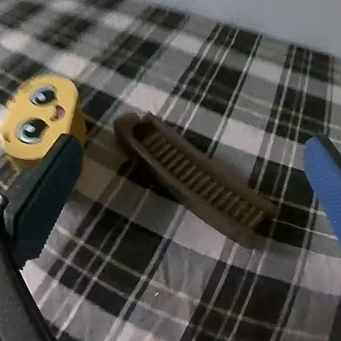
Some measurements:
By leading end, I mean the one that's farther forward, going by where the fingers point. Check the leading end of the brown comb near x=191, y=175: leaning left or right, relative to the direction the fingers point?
left
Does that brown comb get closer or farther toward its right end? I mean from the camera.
closer
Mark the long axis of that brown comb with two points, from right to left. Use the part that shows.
x=263, y=234 and x=123, y=111
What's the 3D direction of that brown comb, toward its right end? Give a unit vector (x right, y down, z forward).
(0.67, 0.64, -0.37)
